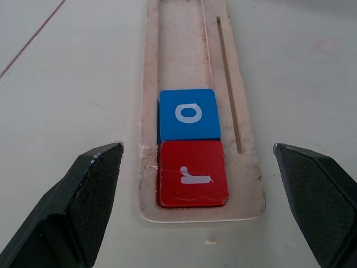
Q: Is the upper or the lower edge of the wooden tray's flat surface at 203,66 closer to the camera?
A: lower
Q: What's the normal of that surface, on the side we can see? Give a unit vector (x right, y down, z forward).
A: x=0.03, y=-0.44, z=-0.90
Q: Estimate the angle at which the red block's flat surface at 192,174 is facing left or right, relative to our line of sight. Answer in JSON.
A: {"direction": "right", "degrees": 4}
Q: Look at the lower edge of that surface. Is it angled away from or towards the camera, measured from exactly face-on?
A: towards
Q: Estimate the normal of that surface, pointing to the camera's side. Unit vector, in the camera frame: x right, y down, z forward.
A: x=0.00, y=-0.37, z=-0.93
